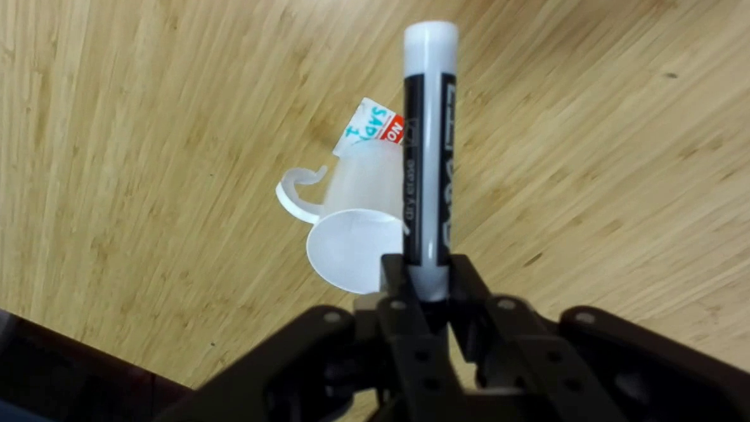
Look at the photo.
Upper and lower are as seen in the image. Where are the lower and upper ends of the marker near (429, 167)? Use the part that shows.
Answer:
(426, 301) and (432, 21)
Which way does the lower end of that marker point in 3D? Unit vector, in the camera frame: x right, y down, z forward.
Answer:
x=0.00, y=1.00, z=0.10
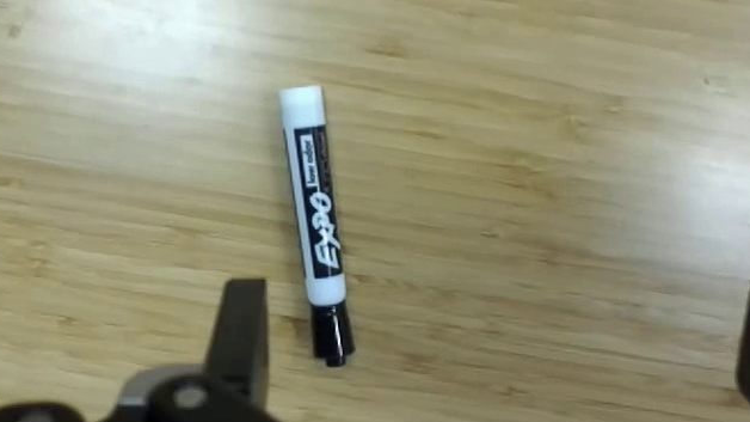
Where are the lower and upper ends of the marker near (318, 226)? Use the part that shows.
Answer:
(335, 367) and (300, 87)
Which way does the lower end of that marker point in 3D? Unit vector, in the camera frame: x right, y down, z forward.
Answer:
x=0.11, y=0.98, z=0.17
